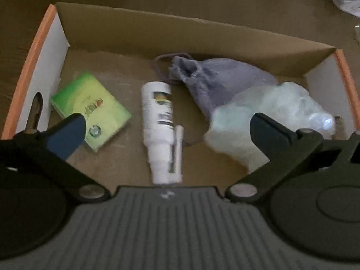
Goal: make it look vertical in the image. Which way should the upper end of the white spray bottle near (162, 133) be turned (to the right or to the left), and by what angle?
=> Turn it 7 degrees right.
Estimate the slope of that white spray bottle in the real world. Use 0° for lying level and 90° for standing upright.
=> 9 degrees.
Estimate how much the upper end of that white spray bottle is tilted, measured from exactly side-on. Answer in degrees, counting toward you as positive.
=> -7
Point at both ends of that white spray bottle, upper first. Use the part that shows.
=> (156, 81) and (168, 185)
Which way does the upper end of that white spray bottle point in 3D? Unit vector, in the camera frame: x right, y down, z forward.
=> x=-0.13, y=-0.99, z=0.10
